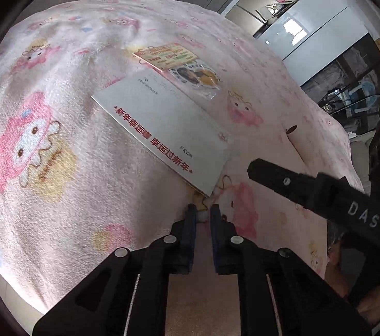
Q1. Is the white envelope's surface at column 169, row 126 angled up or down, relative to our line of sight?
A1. up

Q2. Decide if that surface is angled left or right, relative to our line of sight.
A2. right

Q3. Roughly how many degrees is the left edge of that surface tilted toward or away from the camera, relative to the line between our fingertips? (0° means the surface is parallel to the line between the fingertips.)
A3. 34 degrees toward the camera

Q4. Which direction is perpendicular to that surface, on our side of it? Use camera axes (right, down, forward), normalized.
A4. (0.51, -0.38, -0.77)

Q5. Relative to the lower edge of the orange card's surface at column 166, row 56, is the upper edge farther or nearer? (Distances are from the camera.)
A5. farther

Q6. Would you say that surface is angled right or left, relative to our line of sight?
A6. right

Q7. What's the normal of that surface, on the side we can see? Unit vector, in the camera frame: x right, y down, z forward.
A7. (0.44, -0.37, -0.81)

